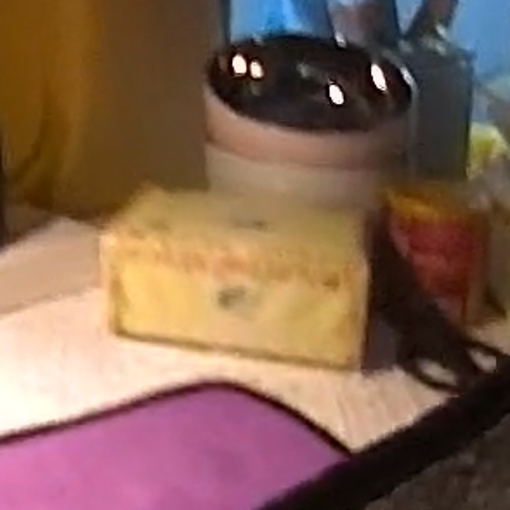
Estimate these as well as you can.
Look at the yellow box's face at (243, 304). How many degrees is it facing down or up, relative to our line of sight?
21° down.
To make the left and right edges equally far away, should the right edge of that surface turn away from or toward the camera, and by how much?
Turn it 8° away from the camera.
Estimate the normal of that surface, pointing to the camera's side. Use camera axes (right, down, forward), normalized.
(-0.11, 0.31, -0.94)
